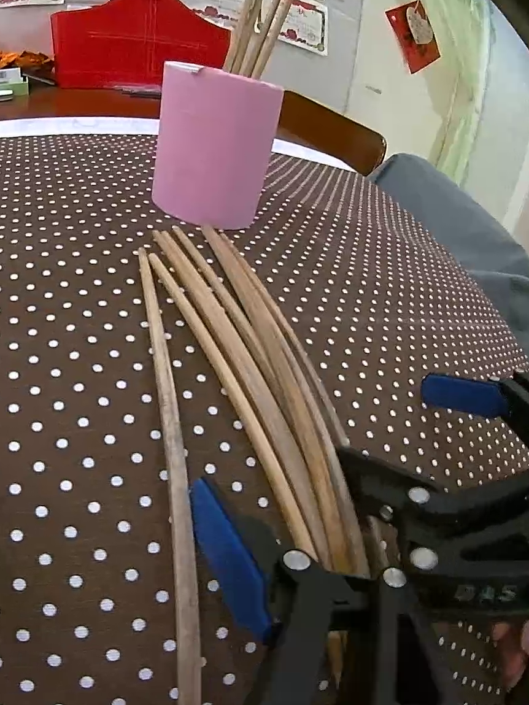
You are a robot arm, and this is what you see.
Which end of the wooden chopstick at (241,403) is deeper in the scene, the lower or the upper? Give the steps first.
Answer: Ends: upper (151,254); lower (311,560)
Axis, lower to upper (right, down, forward): x=-0.49, y=-0.73, z=0.48
Result: The upper end.
